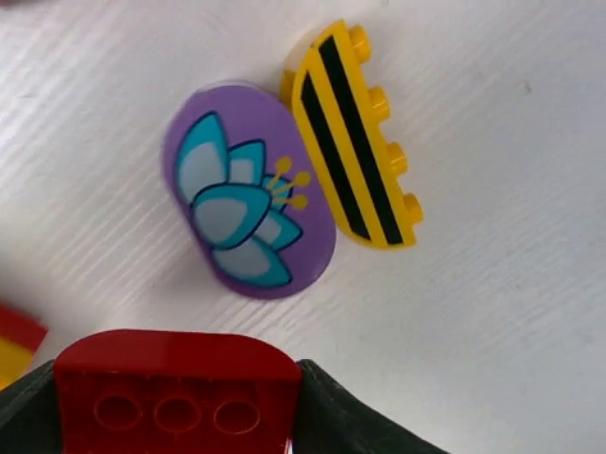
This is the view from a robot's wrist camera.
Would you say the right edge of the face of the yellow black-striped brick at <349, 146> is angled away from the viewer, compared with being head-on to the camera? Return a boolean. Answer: True
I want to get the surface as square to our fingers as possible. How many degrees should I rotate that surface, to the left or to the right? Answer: Turn it to the right by 2 deg.
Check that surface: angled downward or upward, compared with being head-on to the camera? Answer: Downward.
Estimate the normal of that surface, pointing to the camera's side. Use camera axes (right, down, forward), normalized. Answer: [0.16, 0.29, -0.94]
